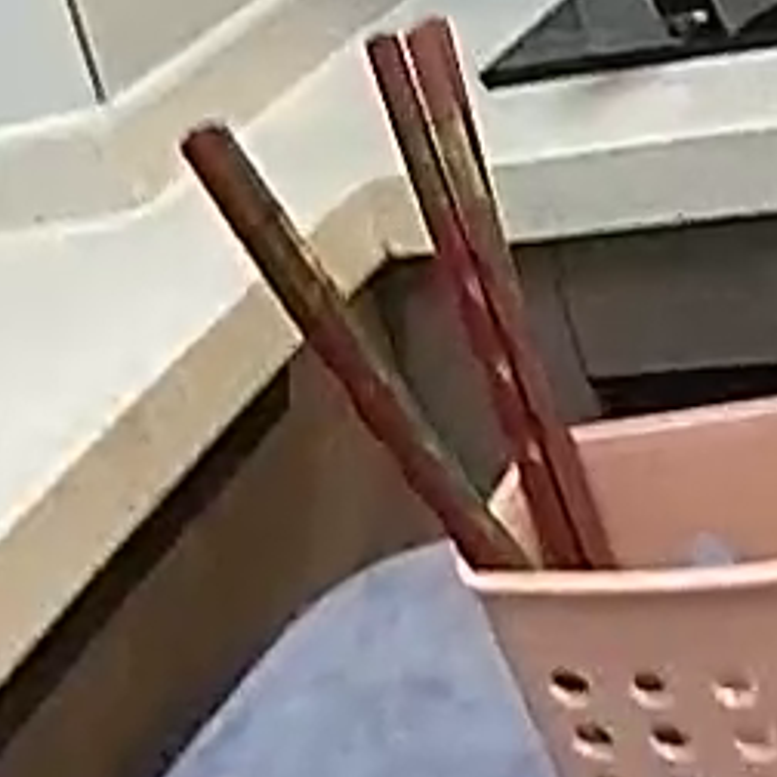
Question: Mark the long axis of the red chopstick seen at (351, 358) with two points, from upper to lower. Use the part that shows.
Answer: (197, 126) and (512, 585)

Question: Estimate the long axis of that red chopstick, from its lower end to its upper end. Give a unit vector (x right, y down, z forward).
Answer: (-0.56, -0.78, -0.28)

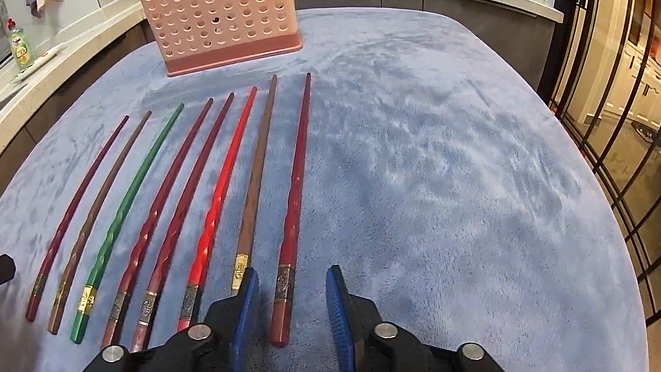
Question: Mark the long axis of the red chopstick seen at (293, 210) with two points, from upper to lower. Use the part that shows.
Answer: (309, 73) and (277, 346)

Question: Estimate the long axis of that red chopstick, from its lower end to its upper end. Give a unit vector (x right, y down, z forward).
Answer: (0.01, -0.74, 0.67)

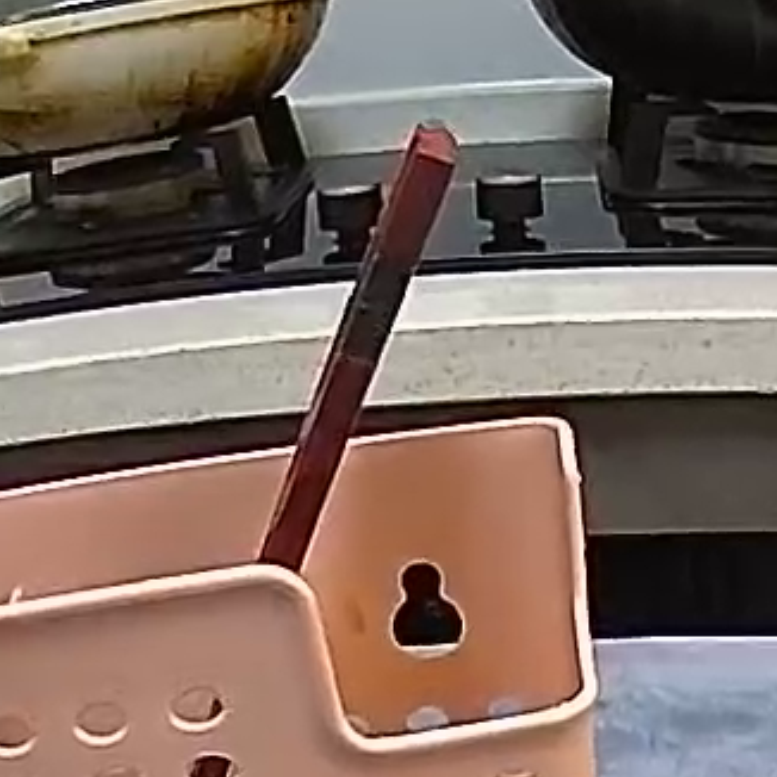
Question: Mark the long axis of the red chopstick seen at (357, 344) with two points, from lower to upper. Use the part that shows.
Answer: (279, 567) and (441, 124)

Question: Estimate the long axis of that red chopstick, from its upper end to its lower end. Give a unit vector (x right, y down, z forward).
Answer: (-0.32, 0.89, 0.32)

